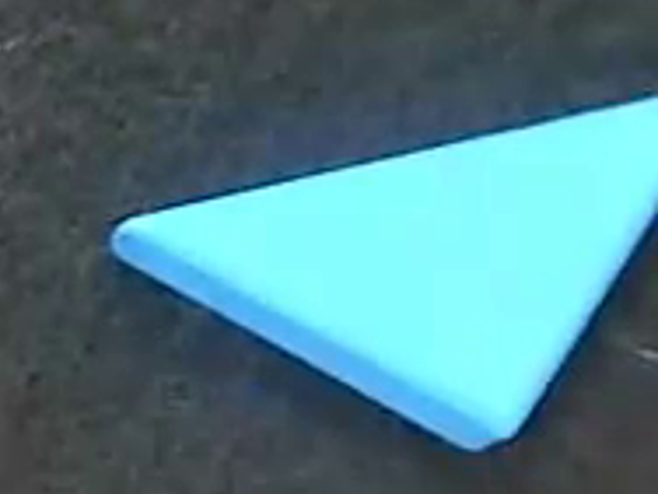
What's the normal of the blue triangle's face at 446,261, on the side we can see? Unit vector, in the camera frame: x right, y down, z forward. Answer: x=0.17, y=-0.30, z=-0.94
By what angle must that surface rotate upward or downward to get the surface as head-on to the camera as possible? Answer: Turn it down by 17 degrees
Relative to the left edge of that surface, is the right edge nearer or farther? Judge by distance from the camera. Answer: Farther
